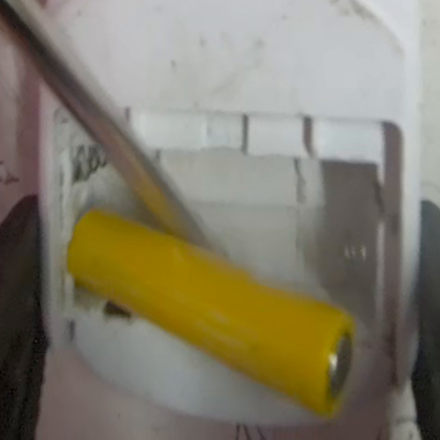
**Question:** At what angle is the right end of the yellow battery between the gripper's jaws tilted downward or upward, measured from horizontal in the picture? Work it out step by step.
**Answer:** Ends: right x=348, y=377; left x=72, y=232
Result: 28 deg downward.

